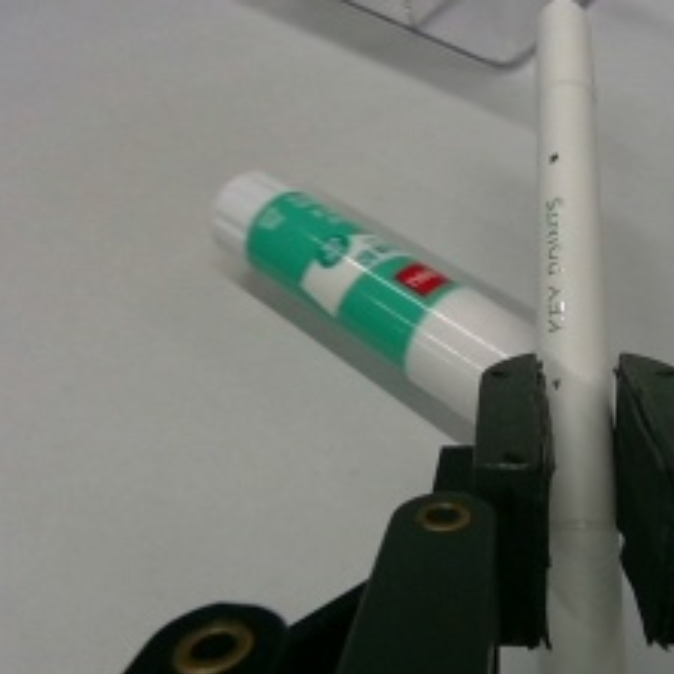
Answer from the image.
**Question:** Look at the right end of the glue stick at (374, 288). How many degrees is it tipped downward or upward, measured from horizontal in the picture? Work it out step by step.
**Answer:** Ends: right (511, 373); left (220, 193)
Result: 32 deg down

